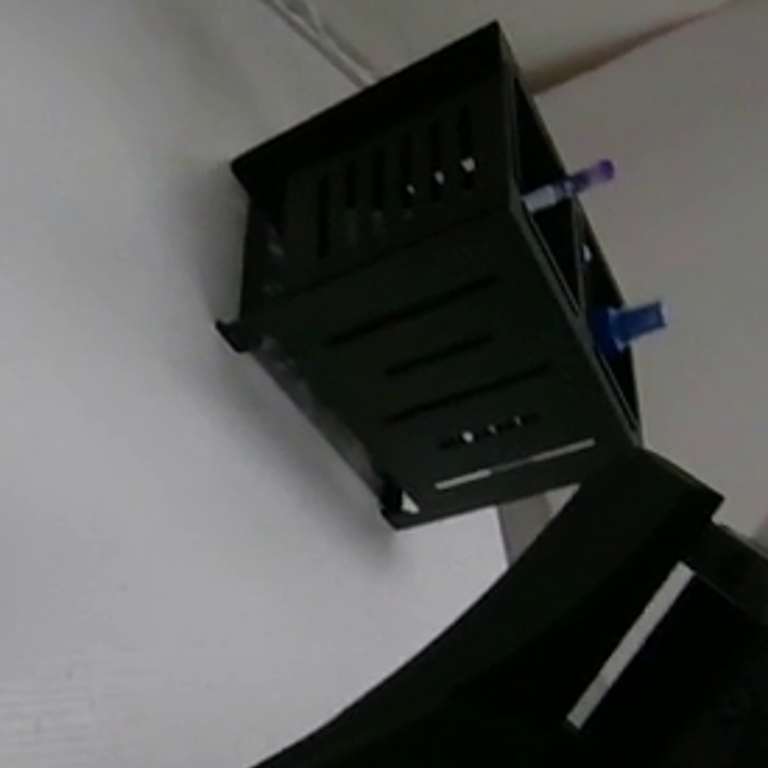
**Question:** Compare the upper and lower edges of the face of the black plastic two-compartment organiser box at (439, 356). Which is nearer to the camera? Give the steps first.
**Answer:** Normal (right, down, forward): [0.01, 0.78, -0.63]
Result: the upper edge

